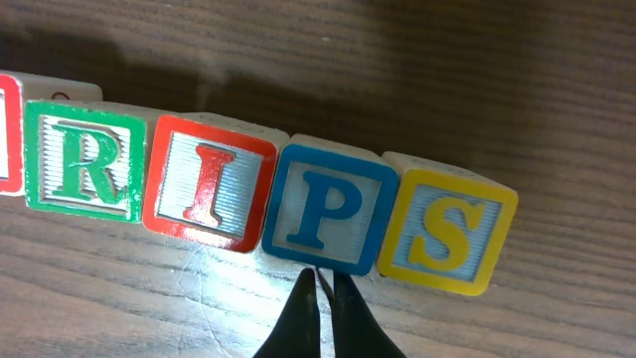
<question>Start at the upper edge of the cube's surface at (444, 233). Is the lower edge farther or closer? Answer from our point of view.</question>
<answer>Farther</answer>
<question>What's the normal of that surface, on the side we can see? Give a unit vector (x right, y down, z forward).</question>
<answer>[-0.01, 0.21, -0.98]</answer>
